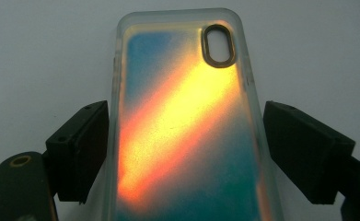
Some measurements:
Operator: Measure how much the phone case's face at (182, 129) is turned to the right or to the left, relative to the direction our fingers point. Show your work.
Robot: Normal (right, down, forward): [0.03, -0.35, -0.94]
Fingers: [-0.07, -0.30, 0.95]
Result: left by 3 degrees
